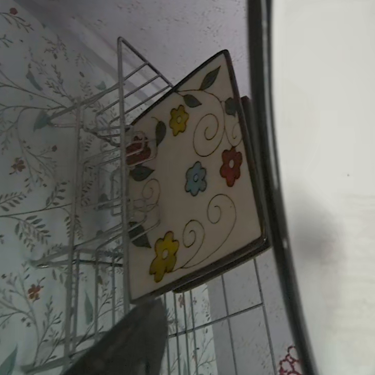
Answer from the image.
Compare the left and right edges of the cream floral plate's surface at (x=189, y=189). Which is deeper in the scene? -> Left.
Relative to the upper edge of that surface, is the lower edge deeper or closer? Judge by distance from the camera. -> Closer.
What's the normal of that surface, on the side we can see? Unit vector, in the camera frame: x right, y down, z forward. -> (-0.77, -0.12, -0.63)
